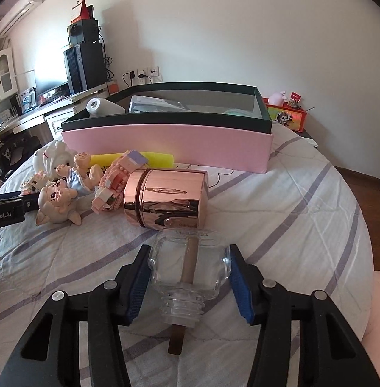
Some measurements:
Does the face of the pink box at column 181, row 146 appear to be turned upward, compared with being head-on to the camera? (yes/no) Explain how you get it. Normal (right, down, forward): [-0.26, 0.63, -0.73]
Result: No.
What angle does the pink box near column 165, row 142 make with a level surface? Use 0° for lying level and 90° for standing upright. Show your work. Ends: right column 269, row 158; left column 61, row 139
Axis, left to right (right, down, forward): [0.97, 0.18, -0.19]
Up: [-0.04, -0.74, -0.67]
Result: 3°.
